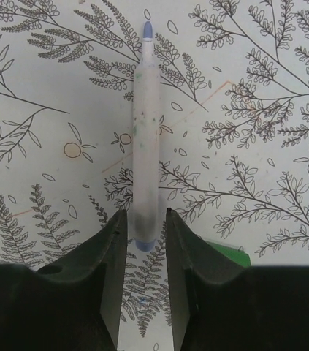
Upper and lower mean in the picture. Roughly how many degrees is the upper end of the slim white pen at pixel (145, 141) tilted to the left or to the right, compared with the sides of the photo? 1 degree right
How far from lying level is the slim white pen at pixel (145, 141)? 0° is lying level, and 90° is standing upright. 3 degrees
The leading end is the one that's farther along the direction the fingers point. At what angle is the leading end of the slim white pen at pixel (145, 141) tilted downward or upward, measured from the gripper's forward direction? 52 degrees up
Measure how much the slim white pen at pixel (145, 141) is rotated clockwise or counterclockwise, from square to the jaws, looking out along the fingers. 2 degrees CW
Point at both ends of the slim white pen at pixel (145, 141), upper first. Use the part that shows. (148, 21) and (143, 251)
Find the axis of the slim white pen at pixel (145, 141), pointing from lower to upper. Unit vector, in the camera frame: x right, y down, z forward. [0.03, -0.98, -0.20]
